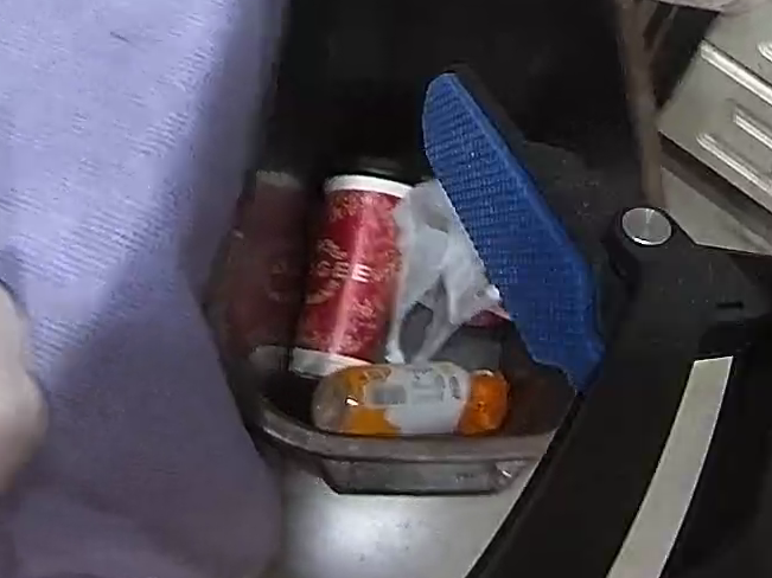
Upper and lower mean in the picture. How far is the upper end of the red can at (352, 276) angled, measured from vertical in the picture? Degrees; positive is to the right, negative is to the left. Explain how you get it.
Ends: upper (369, 173); lower (331, 379)
Result: 10
